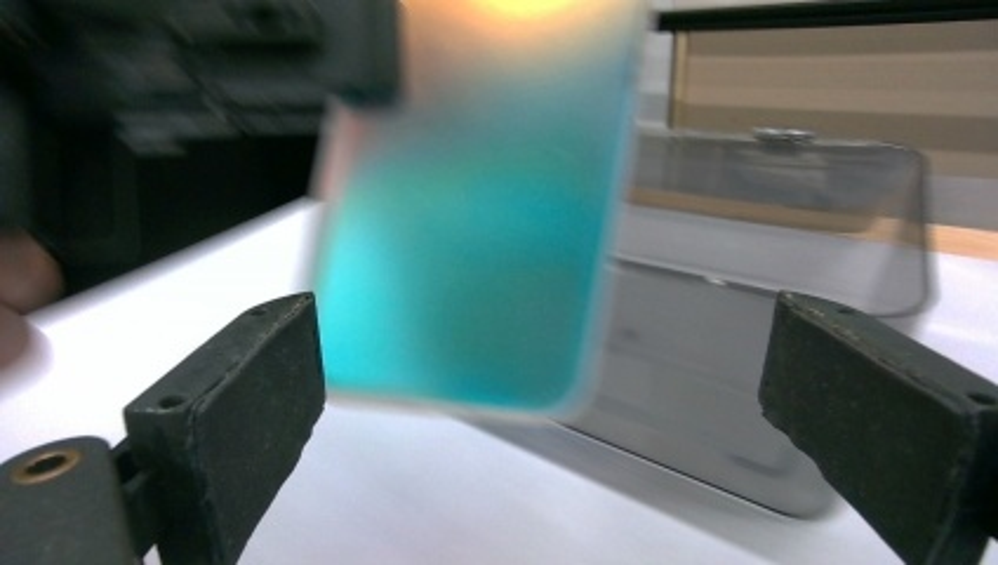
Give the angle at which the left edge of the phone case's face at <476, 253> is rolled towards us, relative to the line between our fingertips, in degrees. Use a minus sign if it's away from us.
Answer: -2
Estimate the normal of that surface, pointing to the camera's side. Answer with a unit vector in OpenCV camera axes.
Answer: [-0.03, 0.03, -1.00]
